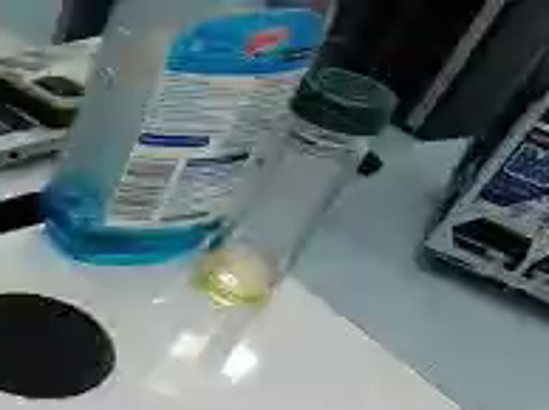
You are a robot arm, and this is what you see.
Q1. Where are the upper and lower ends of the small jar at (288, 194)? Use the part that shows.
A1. (361, 75) and (220, 300)

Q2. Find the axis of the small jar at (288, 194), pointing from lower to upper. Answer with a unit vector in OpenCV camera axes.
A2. [0.40, -0.79, -0.47]

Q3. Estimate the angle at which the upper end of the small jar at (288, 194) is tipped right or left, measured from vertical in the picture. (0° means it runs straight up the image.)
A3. 32 degrees right.

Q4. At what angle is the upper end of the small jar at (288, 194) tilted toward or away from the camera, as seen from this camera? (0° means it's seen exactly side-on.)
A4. 27 degrees toward the camera.

